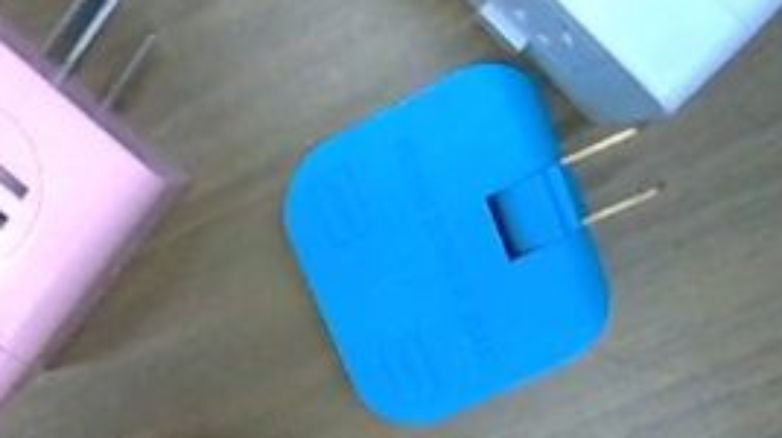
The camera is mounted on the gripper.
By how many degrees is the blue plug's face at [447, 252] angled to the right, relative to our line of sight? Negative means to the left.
7
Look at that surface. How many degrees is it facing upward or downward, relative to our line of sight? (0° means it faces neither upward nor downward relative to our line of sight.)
4 degrees down
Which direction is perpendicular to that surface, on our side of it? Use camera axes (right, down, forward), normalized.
[0.08, 0.03, -1.00]
